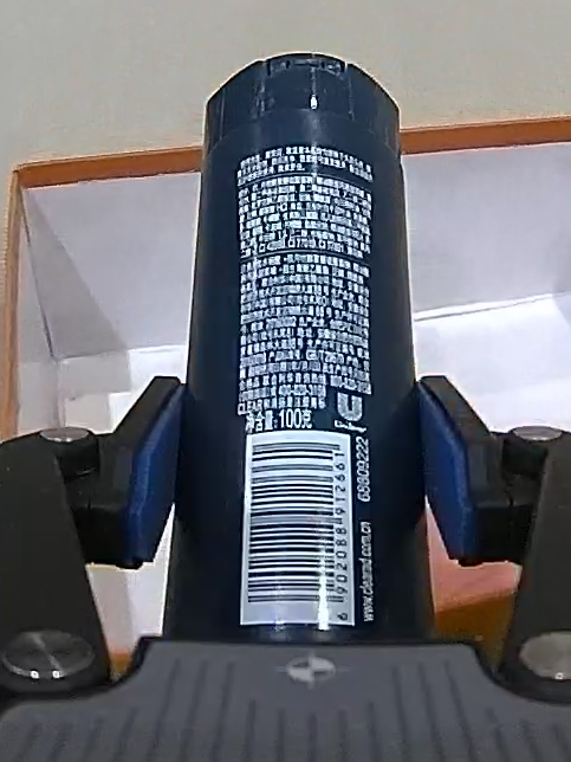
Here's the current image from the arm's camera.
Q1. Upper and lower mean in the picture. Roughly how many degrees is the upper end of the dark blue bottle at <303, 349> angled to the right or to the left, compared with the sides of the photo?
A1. 0°

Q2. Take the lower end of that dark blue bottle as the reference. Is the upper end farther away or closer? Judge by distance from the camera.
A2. farther away

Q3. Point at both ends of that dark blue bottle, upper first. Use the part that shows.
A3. <304, 55> and <303, 641>

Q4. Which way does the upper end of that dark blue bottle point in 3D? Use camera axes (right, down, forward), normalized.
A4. x=0.01, y=-0.91, z=0.41

